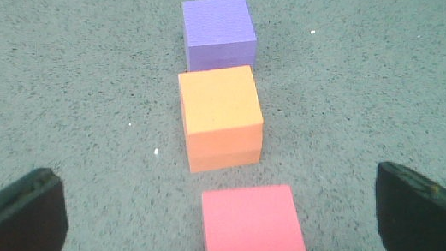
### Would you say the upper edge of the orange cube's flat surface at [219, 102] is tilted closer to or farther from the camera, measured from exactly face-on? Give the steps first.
Normal (right, down, forward): (0.02, -0.56, -0.83)
Result: farther

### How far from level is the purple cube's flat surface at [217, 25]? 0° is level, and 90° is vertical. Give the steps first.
Normal (right, down, forward): (0.03, -0.55, -0.83)
Up: (0.03, -0.57, -0.82)
Result: 1 deg

